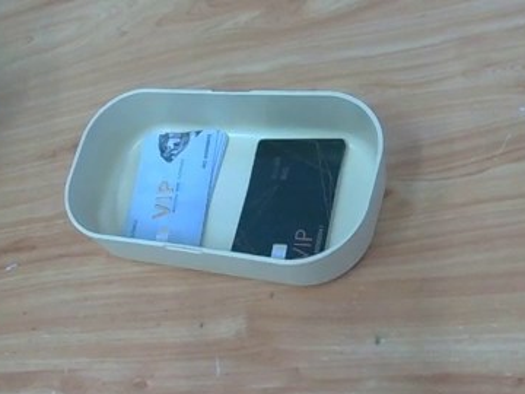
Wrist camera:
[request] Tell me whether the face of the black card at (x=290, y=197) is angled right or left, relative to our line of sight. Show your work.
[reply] Normal (right, down, forward): [-0.27, -0.46, -0.85]
Result: left
